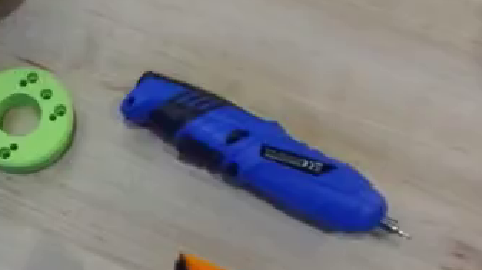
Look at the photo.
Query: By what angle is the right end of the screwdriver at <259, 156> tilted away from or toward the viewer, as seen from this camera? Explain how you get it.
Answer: Ends: right <407, 236>; left <130, 88>
Axis, left to right (right, down, forward): [0.86, 0.50, -0.06]
Result: toward by 1 degree
